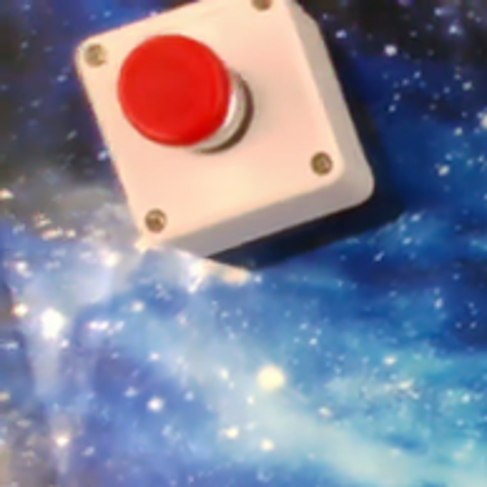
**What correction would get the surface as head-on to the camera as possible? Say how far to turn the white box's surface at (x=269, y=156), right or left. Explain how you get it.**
Normal (right, down, forward): x=-0.40, y=-0.05, z=-0.92
Result: Turn it 22 degrees right.

